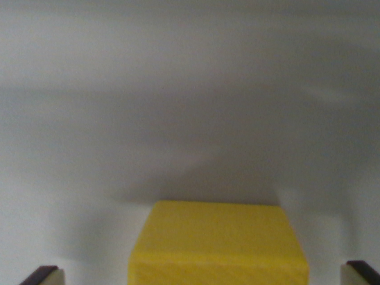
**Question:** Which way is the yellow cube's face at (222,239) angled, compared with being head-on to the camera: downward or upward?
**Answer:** up

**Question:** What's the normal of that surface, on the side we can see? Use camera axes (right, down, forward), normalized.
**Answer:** (0.04, -0.98, -0.19)

